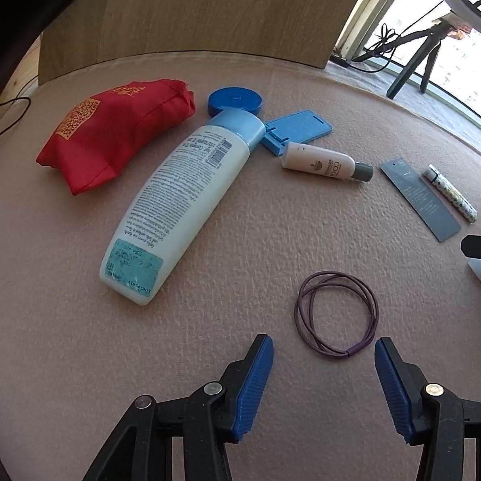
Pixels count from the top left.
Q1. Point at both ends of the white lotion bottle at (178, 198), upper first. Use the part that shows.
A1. (252, 112) and (123, 296)

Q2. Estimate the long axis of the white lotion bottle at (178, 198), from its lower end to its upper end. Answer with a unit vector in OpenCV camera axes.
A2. (0.43, -0.82, 0.39)

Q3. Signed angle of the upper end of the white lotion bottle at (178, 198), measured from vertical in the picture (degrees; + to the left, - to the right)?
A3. -35

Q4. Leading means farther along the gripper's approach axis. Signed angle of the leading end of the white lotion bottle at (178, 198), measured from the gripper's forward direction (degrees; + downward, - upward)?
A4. -51

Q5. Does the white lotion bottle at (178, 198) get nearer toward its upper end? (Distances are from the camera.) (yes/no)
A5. No

